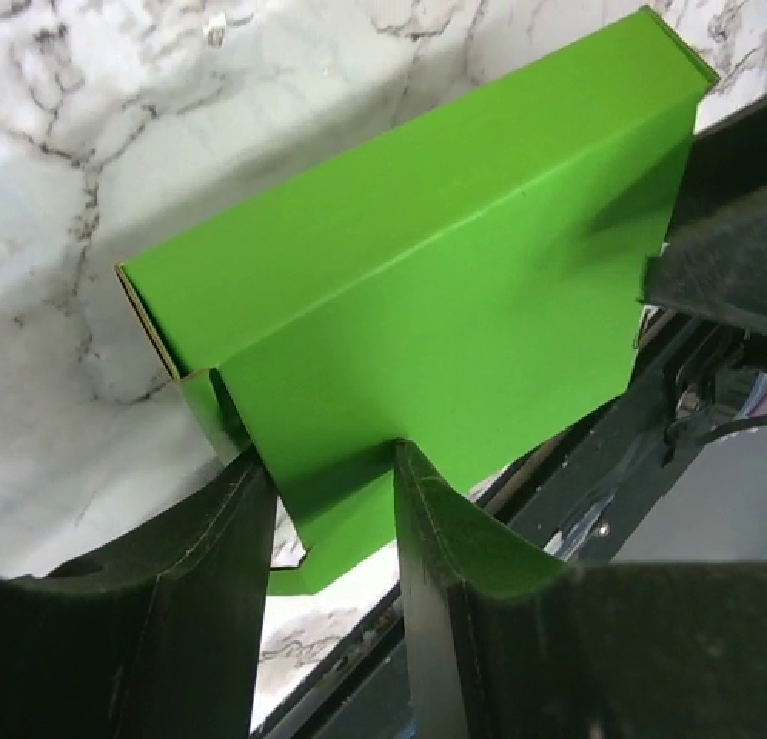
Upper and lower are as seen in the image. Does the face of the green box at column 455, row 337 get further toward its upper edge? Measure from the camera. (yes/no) No.
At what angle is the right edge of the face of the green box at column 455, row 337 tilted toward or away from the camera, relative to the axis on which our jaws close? Away by 31 deg.
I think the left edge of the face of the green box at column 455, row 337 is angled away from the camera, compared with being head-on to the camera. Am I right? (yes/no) No.
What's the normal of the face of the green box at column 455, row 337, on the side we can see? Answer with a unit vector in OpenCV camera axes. [0.55, 0.60, -0.58]
